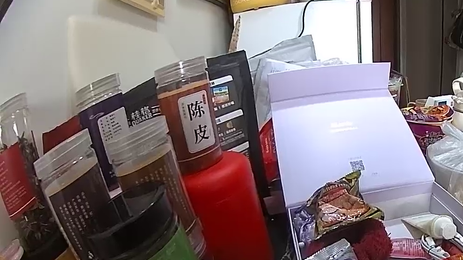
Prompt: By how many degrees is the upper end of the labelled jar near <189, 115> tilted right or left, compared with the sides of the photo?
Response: left by 11 deg

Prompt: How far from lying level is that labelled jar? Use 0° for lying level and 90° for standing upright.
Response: 86 deg

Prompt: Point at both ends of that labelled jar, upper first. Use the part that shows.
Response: <181, 61> and <202, 169>

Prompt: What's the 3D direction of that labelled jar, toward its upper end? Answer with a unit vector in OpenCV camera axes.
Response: x=-0.22, y=-0.96, z=-0.16

